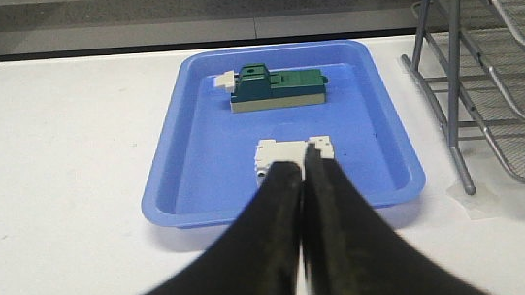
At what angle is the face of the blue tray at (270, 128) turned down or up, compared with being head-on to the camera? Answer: 53 degrees up
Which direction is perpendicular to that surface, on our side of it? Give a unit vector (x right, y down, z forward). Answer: x=-0.10, y=-0.77, z=-0.63
